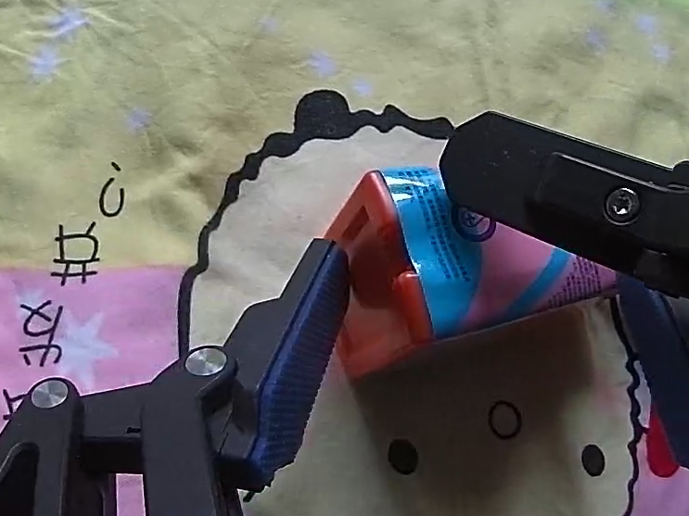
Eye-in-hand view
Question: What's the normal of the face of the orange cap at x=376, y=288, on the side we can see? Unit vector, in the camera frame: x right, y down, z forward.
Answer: [-0.89, 0.14, -0.44]

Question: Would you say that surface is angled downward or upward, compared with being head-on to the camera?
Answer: down

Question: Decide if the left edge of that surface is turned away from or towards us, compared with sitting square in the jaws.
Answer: away

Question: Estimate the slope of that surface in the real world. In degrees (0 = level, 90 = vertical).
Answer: 80°

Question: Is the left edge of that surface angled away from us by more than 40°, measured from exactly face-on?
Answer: yes

